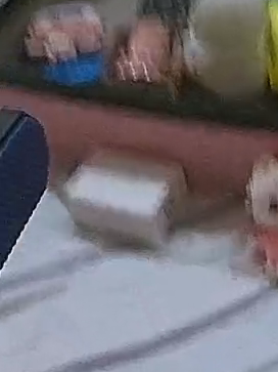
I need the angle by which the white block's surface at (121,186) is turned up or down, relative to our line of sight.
up by 45°
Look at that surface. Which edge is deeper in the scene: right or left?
left
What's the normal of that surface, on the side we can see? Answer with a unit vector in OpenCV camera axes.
(-0.20, -0.69, -0.70)
